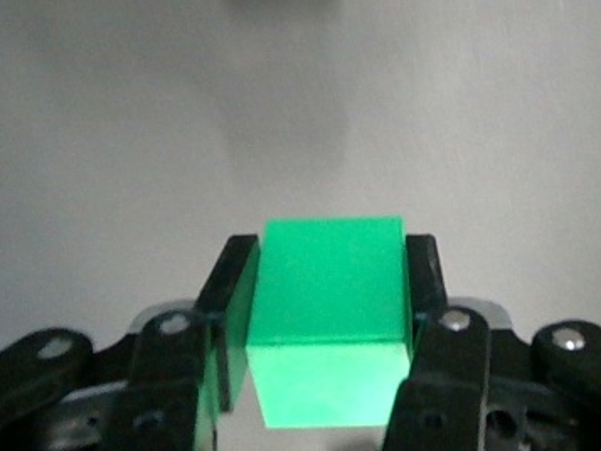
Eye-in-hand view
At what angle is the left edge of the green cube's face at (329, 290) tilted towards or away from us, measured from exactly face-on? away from us by 6°
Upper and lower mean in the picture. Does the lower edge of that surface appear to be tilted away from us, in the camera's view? no
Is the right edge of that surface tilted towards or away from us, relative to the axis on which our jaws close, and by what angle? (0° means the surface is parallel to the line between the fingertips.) towards us by 1°
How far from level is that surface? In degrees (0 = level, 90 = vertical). 88°
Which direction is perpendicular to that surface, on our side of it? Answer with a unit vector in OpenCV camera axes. x=-0.12, y=-0.65, z=-0.75
